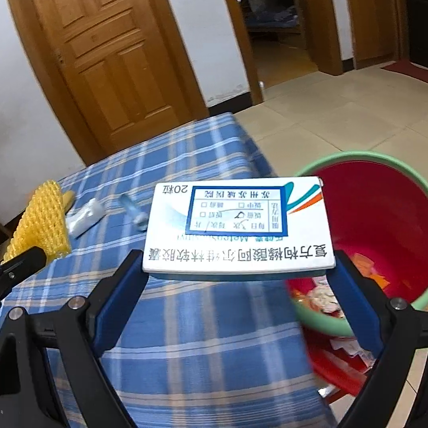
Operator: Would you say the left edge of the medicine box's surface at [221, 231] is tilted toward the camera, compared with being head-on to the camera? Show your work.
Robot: Normal (right, down, forward): [-0.16, -0.48, -0.86]
Result: no
